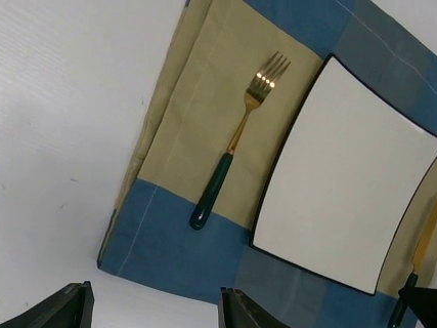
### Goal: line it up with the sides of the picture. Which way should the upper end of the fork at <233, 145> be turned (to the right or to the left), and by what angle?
Turn it left by 25°

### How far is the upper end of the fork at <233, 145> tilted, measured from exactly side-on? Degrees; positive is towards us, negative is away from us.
-15

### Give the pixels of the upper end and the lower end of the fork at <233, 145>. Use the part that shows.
<277, 50> and <194, 228>

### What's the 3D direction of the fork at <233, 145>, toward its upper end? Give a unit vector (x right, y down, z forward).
[0.41, -0.89, 0.19]

